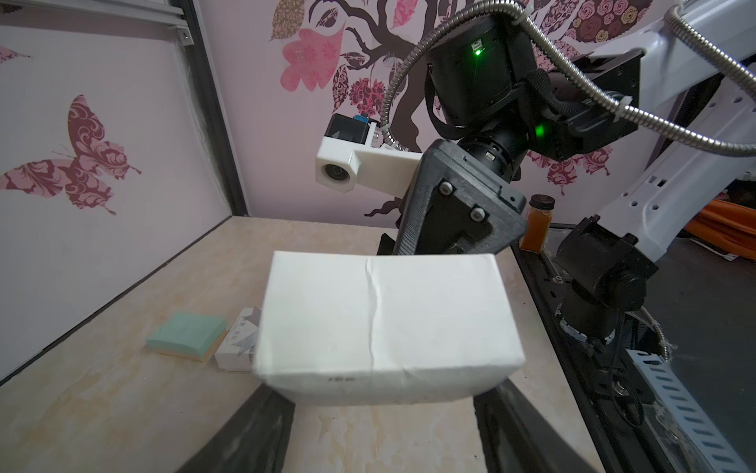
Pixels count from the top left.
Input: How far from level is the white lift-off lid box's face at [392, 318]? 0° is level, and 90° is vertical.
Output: 24 degrees
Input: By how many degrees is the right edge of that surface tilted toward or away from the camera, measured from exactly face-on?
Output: away from the camera by 6 degrees
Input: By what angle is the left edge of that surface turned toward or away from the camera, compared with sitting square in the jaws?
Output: toward the camera by 4 degrees
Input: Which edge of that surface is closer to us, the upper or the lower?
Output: the lower edge
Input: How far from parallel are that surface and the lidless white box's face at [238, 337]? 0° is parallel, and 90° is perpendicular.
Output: 23 degrees
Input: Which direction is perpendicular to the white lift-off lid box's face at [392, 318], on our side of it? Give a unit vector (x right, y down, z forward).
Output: [0.05, -0.59, -0.80]
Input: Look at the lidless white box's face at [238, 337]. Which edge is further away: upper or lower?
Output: the upper edge
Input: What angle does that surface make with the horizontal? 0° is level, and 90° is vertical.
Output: 1 degree
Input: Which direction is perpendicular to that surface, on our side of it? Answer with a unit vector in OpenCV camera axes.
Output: [-0.02, -0.86, -0.51]
